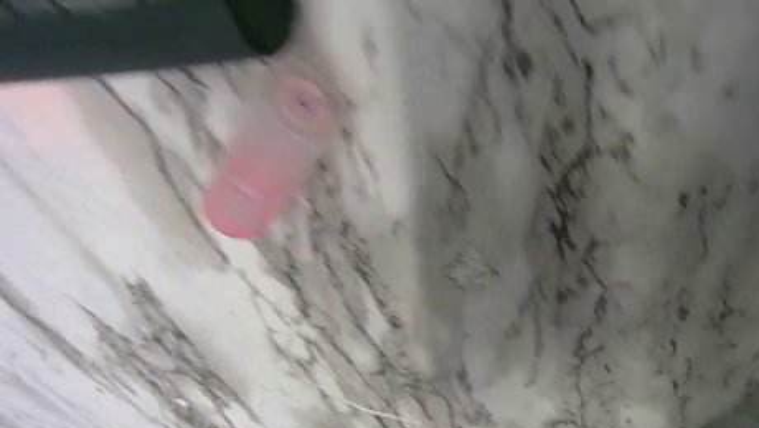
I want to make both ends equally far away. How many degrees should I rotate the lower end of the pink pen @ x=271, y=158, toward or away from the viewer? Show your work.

Ends: lower x=224, y=234; upper x=319, y=81
Axis, upper to lower (right, down, forward): [-0.46, 0.47, 0.76]
Result: Turn it toward the viewer by 52°

